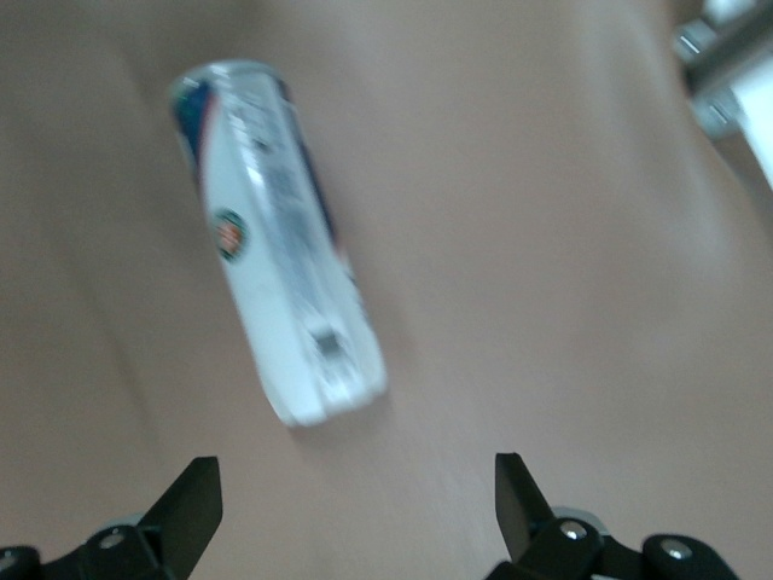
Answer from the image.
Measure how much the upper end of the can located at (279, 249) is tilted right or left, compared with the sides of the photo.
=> 20 deg left
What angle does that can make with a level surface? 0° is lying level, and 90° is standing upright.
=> 4 deg
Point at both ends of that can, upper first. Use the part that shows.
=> (212, 63) and (339, 415)
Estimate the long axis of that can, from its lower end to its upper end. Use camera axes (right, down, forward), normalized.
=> [-0.34, -0.94, -0.01]
